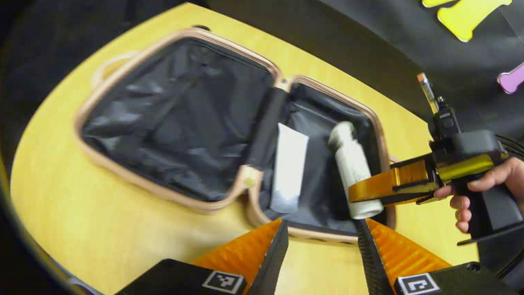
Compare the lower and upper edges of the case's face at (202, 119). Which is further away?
Upper.
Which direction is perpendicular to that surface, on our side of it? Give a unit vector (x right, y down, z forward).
(0.32, -0.44, -0.84)
